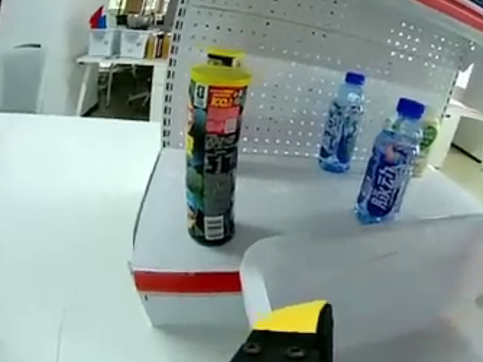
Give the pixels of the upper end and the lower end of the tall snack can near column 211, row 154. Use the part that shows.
column 219, row 65 and column 213, row 244
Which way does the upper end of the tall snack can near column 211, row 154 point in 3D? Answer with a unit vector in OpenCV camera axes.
x=0.06, y=-0.85, z=-0.52
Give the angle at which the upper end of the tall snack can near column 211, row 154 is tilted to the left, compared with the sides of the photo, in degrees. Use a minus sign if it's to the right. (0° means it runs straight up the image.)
-2
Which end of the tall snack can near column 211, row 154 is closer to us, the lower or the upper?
Upper.
